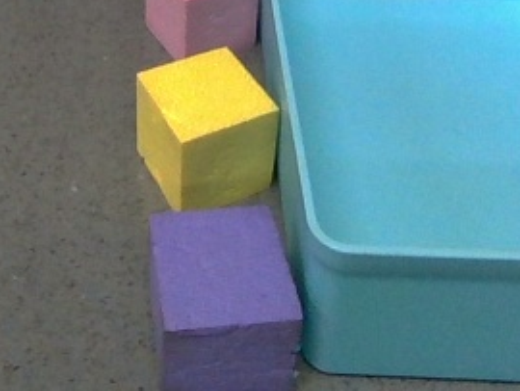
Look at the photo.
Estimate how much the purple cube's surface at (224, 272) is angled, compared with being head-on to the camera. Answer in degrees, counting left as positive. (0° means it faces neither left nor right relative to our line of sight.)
-4
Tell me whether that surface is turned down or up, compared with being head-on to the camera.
up
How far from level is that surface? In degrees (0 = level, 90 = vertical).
0°
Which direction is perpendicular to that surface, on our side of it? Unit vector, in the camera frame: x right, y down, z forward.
x=0.09, y=-0.65, z=-0.76
